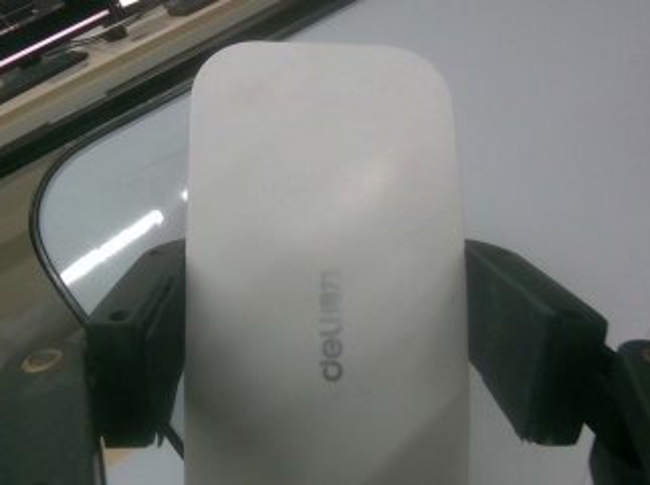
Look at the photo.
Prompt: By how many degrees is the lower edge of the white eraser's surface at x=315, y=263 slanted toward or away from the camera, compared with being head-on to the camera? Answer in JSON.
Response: {"direction": "toward", "degrees": 7}

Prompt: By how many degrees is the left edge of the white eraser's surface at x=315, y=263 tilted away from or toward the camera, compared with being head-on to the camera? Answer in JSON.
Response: {"direction": "toward", "degrees": 6}

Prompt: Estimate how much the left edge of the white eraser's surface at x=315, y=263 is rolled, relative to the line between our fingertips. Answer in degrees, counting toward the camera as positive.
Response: 1

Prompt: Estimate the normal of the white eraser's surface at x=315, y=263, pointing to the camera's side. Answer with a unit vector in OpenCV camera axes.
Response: x=0.12, y=-0.17, z=-0.98

